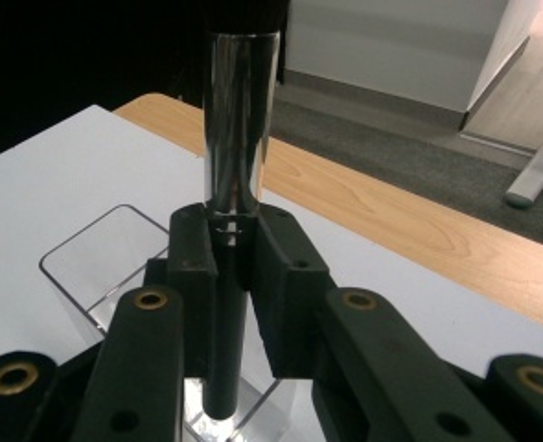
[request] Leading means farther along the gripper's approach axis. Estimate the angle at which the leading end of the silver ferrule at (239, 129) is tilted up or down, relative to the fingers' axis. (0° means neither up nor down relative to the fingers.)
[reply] 74° down
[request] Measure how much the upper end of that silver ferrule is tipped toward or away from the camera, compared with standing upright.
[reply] 11° away
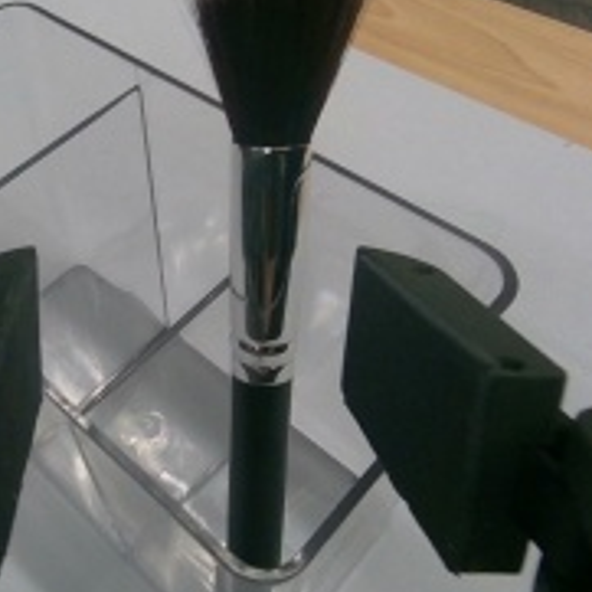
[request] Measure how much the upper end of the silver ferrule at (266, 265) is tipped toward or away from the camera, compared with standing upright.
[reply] 27° away
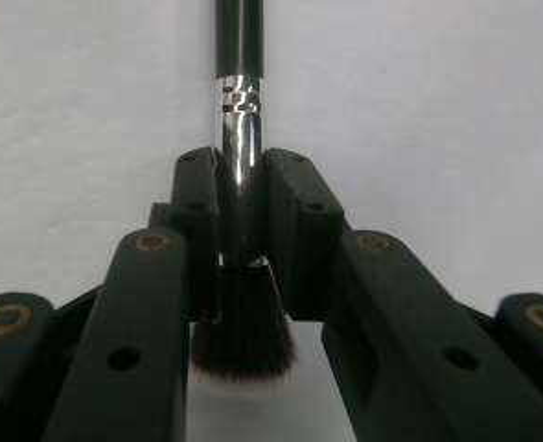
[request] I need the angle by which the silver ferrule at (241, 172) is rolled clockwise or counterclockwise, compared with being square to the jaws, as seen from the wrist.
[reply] 4° counterclockwise
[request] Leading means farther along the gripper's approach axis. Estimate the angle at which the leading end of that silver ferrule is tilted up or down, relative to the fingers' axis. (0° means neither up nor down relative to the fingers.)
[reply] 75° up
